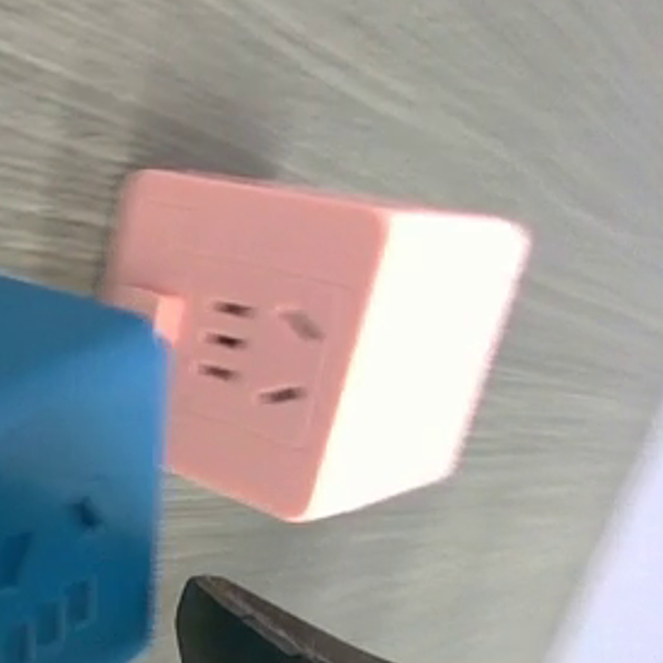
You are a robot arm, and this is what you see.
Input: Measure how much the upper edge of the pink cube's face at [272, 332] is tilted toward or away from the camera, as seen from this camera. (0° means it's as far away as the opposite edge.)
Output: 4° toward.
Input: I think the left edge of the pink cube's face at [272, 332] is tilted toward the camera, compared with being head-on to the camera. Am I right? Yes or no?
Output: No.
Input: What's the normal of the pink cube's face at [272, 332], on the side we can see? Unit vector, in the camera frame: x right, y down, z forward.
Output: [-0.46, 0.06, -0.88]
